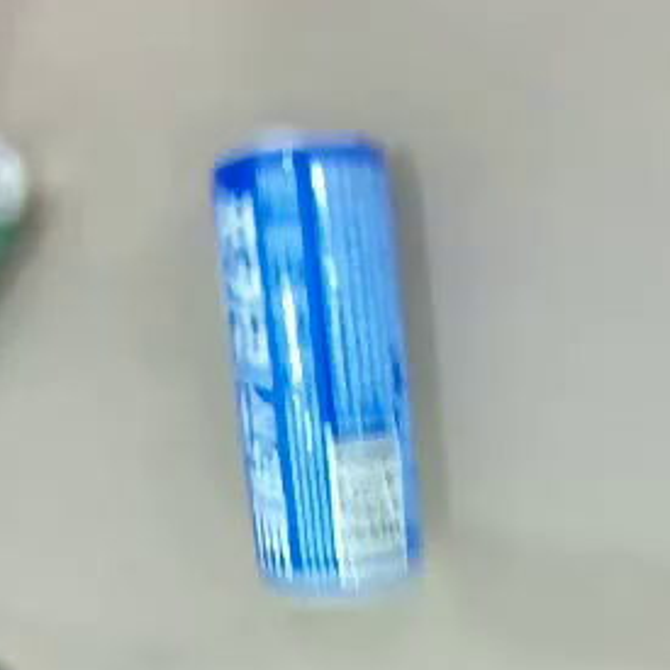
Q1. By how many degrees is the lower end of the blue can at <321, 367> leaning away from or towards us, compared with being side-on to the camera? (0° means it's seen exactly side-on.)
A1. Away from us by 6°

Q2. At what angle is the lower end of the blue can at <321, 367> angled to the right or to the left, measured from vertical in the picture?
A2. To the right by 5°

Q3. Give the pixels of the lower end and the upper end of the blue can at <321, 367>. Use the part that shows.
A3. <342, 593> and <298, 139>

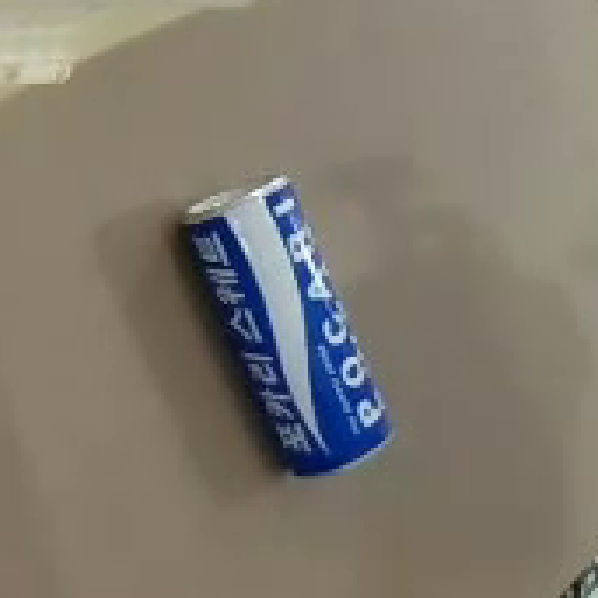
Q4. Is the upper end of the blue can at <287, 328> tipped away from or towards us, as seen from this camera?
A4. Towards us

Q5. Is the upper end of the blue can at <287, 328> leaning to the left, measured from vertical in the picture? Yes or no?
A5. Yes

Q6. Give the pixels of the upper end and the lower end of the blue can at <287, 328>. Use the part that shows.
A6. <233, 187> and <344, 468>

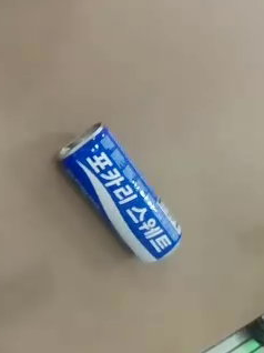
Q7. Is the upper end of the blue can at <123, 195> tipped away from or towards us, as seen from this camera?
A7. Towards us

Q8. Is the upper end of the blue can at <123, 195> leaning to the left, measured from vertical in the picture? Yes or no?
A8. Yes

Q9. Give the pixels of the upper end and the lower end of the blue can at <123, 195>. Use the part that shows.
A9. <78, 136> and <167, 255>

